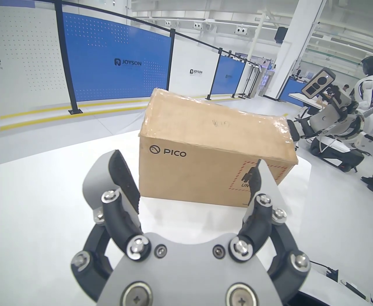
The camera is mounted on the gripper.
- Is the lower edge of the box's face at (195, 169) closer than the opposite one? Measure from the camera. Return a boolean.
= False
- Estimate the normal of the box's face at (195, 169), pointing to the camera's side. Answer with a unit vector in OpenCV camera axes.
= (-0.02, 0.63, -0.77)
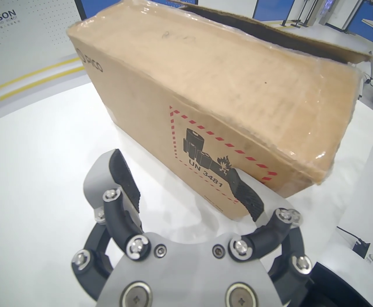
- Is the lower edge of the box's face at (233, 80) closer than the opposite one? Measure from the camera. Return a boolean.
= True
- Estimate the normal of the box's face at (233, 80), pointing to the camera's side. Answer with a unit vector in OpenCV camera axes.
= (-0.06, -0.41, -0.91)
